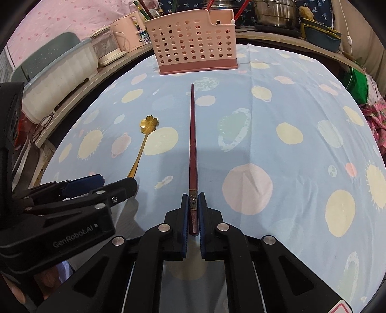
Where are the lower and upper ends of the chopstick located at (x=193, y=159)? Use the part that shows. (x=193, y=235) and (x=192, y=83)
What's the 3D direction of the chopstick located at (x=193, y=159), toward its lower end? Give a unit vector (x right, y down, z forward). x=0.01, y=0.78, z=-0.63
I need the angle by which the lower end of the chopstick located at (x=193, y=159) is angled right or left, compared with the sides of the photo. Right by 1°.
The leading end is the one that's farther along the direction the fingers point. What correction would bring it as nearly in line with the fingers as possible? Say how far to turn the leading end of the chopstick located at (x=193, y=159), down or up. Turn it down by 38°.
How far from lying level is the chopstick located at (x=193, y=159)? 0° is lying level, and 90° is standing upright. 3°.
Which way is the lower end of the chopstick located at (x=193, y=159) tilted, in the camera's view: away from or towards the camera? Towards the camera.
